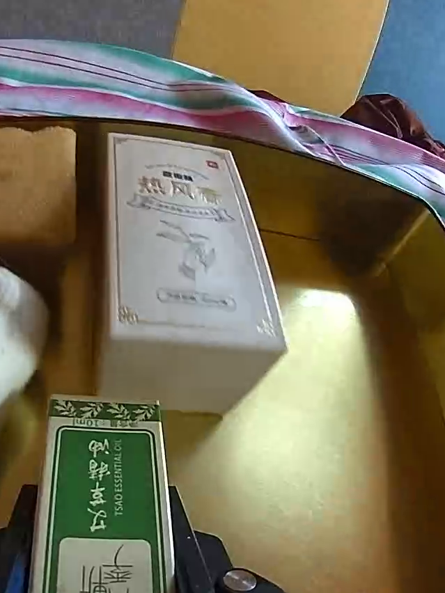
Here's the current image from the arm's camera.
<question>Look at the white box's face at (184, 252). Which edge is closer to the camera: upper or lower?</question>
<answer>The lower edge</answer>
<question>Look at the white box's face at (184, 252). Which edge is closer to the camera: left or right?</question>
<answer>The left edge</answer>
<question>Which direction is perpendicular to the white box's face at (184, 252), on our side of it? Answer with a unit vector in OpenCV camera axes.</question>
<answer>(0.35, -0.58, -0.74)</answer>
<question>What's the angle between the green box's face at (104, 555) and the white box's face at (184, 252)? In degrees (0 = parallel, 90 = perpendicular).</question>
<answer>18 degrees</answer>
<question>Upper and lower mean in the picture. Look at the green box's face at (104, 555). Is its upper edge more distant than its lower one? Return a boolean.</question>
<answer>True</answer>
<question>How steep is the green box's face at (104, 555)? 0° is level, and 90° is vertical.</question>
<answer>16 degrees</answer>
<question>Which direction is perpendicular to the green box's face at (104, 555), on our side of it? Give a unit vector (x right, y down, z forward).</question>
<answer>(0.21, -0.80, -0.57)</answer>
